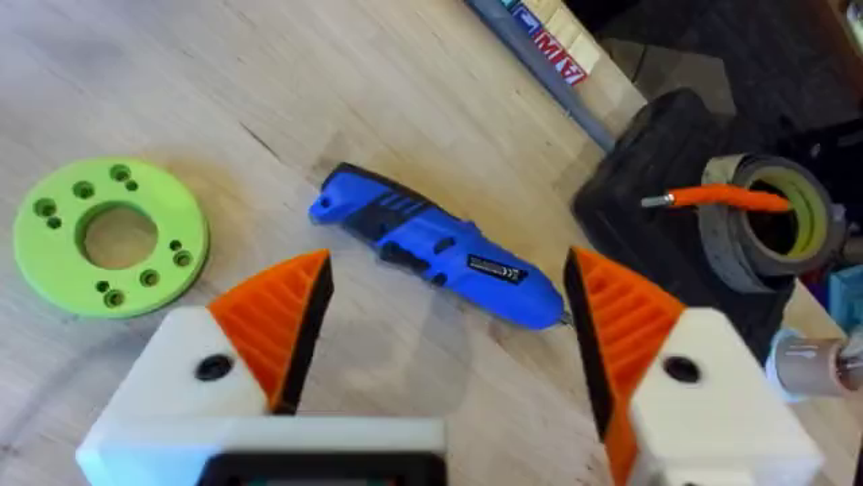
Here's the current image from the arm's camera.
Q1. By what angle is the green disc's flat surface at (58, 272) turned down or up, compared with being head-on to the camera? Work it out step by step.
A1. Normal (right, down, forward): (0.44, -0.15, -0.89)
Result: up by 6 degrees

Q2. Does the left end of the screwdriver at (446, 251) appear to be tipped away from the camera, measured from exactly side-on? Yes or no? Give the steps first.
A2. Ends: left (325, 179); right (569, 324)
Axis, right to left (right, down, forward): (-0.84, -0.50, -0.20)
Result: no

